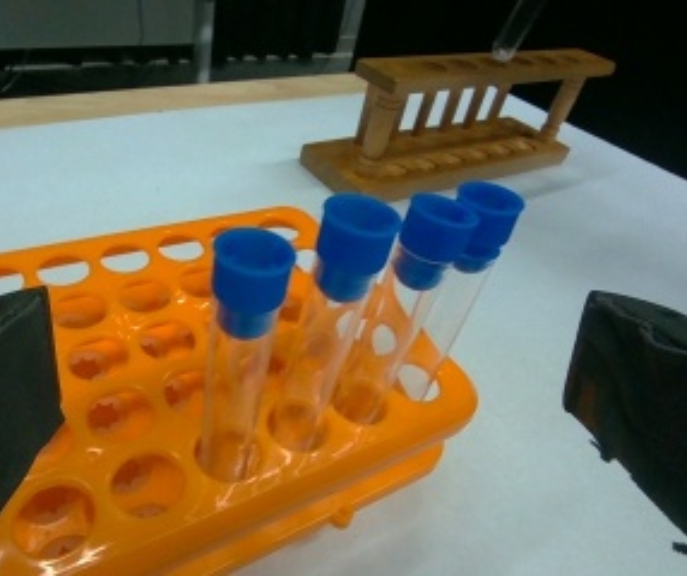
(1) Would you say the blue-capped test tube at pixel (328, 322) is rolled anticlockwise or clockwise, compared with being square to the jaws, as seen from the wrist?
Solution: clockwise
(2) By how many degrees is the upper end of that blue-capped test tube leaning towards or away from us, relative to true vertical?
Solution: towards us by 2°
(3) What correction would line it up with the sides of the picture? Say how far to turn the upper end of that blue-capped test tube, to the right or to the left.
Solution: turn it to the left by 18°
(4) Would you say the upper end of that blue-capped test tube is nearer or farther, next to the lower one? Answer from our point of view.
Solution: nearer
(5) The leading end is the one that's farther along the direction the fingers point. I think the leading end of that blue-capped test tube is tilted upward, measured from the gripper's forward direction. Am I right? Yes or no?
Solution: no
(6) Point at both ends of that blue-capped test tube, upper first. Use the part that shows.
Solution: (369, 197) and (286, 447)
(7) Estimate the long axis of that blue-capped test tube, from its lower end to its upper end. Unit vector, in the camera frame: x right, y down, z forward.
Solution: (0.24, -0.72, -0.64)
